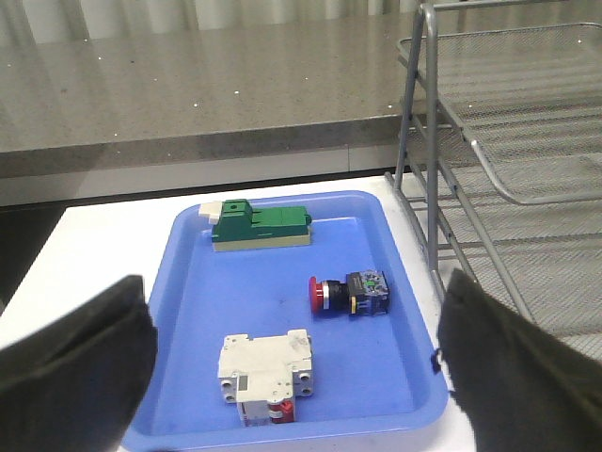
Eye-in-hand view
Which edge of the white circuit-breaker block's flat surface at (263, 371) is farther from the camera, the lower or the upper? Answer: The upper edge.
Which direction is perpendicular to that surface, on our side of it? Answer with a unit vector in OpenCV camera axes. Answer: (-0.06, -0.80, -0.60)
